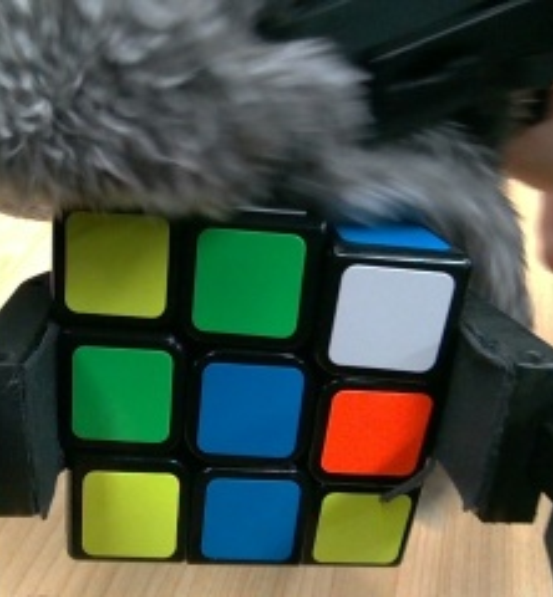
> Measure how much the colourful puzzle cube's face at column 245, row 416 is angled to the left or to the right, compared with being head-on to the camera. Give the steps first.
Normal (right, down, forward): x=0.13, y=0.21, z=-0.97
Result: Right by 4°
